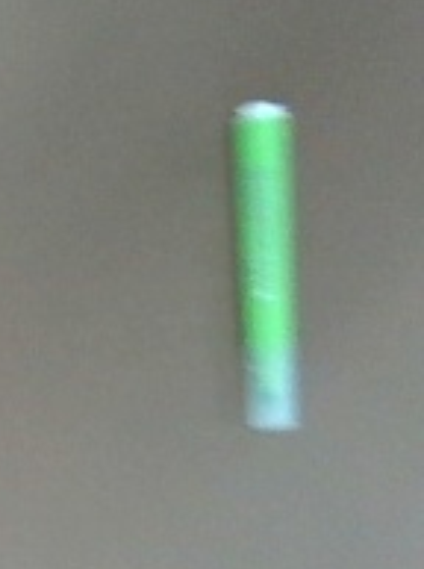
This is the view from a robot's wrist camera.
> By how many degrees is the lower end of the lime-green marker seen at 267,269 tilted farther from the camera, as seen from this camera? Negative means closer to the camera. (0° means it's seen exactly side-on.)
0
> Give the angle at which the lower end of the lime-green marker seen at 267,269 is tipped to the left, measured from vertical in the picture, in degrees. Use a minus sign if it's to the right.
-3
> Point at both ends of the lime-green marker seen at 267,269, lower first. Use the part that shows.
274,430 and 259,100
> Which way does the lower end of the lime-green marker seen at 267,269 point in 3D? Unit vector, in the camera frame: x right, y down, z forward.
[0.11, 0.99, 0.00]
